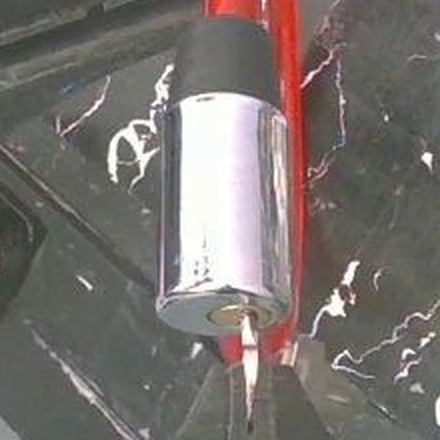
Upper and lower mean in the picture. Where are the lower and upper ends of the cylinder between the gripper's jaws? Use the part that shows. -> (223, 335) and (222, 16)
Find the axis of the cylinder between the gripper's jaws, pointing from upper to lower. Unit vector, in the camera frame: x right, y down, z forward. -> x=0.00, y=0.91, z=-0.42
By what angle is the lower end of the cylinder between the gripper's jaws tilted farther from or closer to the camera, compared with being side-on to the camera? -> closer by 29 deg
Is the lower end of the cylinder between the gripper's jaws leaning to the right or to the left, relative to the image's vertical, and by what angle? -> 0 deg
